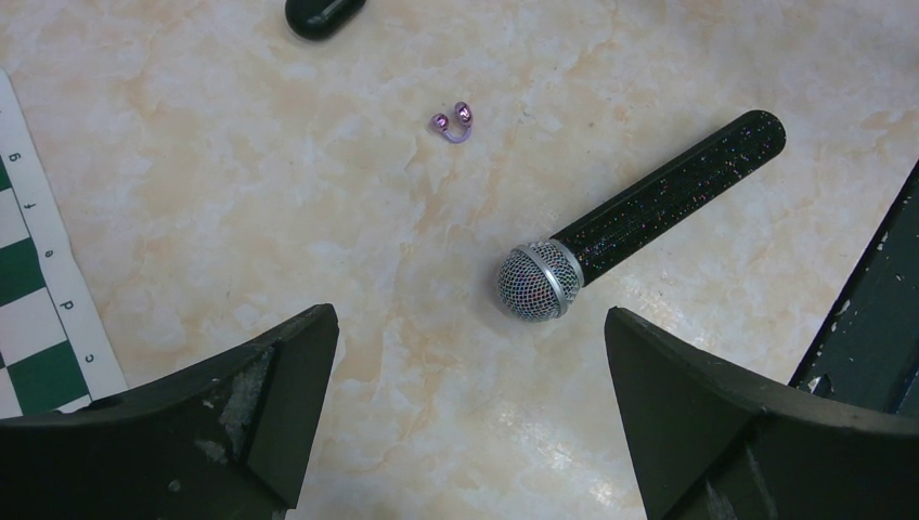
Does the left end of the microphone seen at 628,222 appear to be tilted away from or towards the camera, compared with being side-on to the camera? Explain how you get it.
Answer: Ends: left 503,303; right 781,123
Axis, right to left (right, down, forward): (-0.83, 0.50, -0.25)
Result: Towards.
